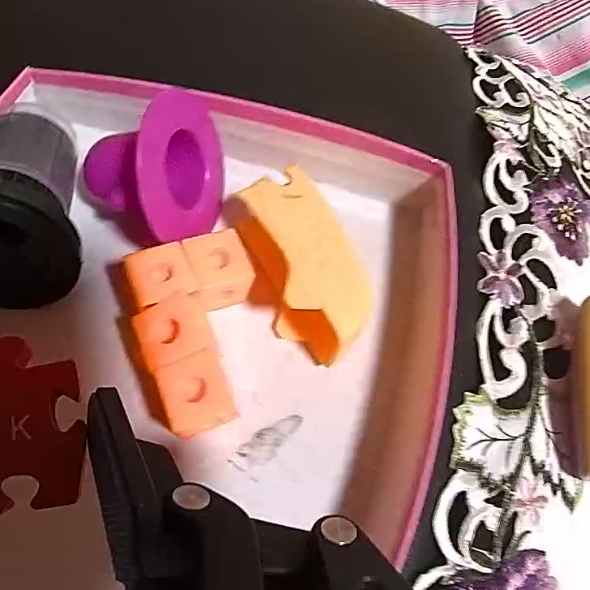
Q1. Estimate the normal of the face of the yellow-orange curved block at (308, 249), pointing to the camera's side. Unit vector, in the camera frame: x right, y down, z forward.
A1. (0.13, -0.49, -0.86)

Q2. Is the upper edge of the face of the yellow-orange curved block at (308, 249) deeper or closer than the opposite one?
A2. Deeper

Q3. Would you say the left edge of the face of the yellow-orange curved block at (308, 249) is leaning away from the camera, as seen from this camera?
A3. No

